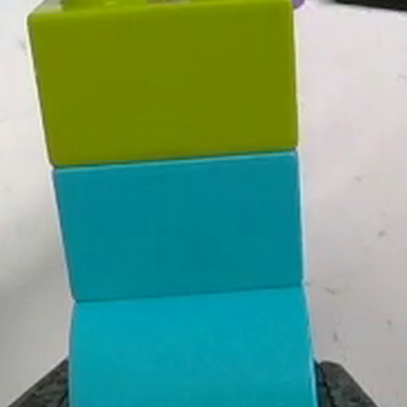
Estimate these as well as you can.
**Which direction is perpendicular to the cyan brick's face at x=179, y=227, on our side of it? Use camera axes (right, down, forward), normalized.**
(-0.02, 0.40, -0.92)

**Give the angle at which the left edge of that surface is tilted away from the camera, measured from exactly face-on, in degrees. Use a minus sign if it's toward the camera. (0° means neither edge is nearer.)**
3

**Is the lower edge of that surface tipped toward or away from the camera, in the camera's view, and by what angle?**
Away from the camera by 25 deg

